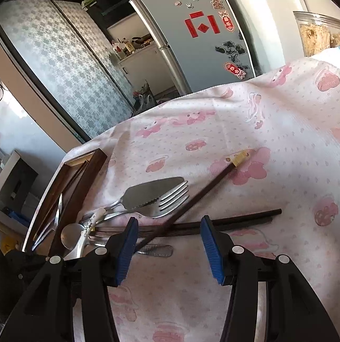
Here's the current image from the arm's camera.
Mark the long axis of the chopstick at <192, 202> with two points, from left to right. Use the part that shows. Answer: <134, 250> and <246, 151>
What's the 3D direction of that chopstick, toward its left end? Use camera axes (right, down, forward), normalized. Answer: x=-0.75, y=0.65, z=-0.09
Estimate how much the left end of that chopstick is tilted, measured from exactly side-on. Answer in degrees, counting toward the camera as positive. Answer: 4
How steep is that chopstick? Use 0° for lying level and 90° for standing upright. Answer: 0 degrees
